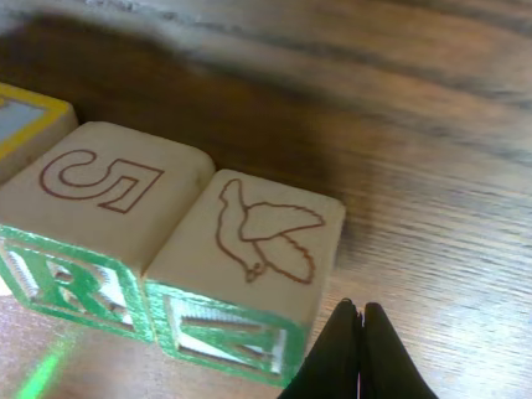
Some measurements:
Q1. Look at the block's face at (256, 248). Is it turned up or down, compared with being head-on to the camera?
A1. up

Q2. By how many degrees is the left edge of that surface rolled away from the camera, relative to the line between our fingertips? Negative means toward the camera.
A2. -10

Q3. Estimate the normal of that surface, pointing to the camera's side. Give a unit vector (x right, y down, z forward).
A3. (0.00, -0.64, -0.77)

